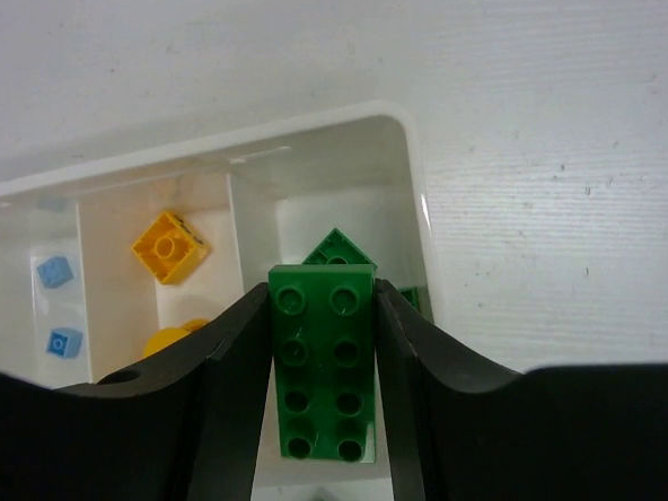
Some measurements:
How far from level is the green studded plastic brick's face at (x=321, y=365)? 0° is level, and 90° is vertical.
11 degrees

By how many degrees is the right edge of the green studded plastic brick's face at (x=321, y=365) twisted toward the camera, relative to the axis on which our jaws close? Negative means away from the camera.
6

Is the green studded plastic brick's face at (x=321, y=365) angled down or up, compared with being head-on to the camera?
Down

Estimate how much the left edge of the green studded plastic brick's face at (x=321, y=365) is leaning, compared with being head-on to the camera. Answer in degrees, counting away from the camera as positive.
9

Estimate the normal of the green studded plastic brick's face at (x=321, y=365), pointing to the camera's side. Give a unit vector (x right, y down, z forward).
(-0.12, 0.13, -0.98)

